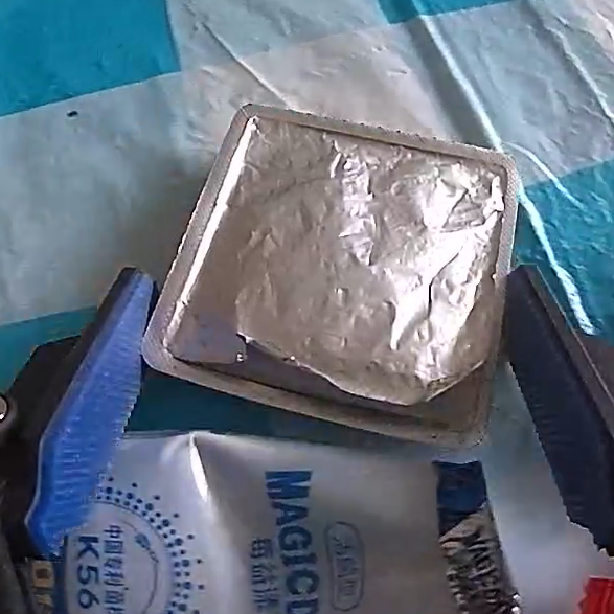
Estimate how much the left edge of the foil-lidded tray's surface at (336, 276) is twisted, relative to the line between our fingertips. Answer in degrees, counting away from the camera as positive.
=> -2
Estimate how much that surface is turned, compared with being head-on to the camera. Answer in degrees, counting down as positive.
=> -26
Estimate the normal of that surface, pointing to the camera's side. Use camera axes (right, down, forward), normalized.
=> (0.01, -0.39, -0.92)
